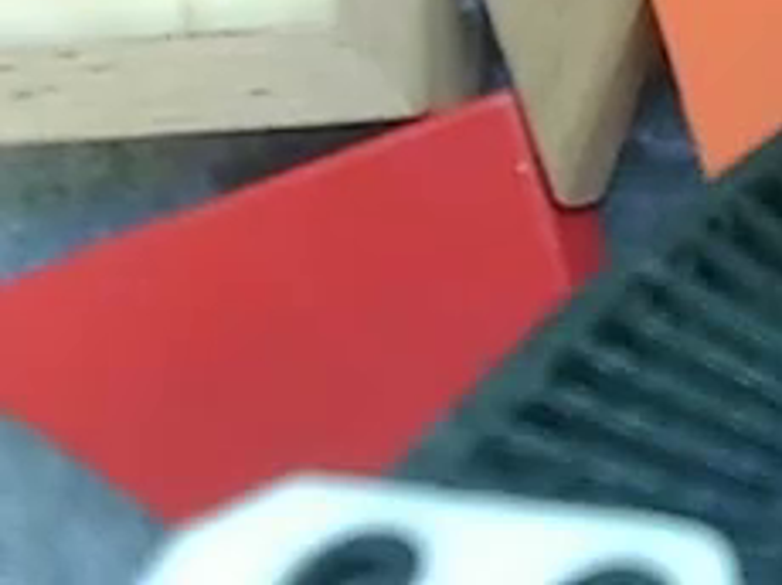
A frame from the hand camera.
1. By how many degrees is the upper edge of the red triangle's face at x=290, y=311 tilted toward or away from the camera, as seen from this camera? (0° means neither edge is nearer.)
15 degrees toward.
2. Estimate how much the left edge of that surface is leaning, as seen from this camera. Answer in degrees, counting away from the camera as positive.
38
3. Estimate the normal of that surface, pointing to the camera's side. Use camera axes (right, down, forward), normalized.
x=-0.56, y=0.20, z=-0.80
